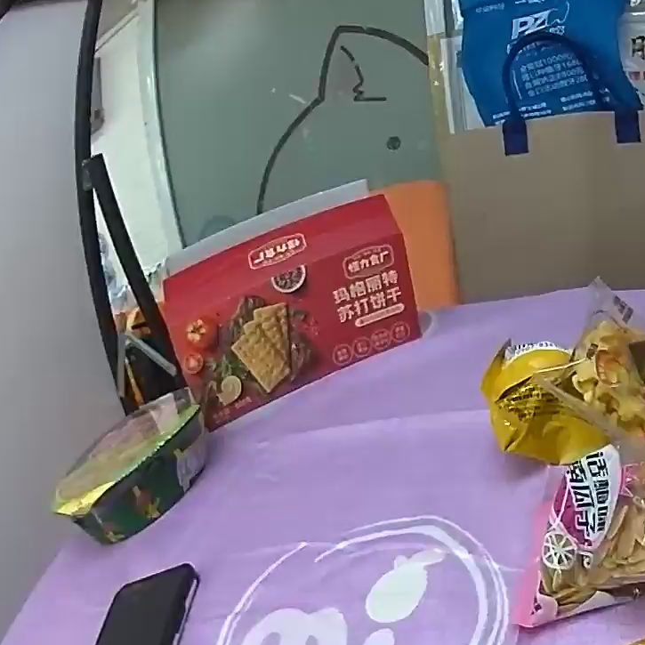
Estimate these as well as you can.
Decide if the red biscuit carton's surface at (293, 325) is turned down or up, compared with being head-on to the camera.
down
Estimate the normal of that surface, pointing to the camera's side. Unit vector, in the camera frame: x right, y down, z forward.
(0.12, 0.14, -0.98)
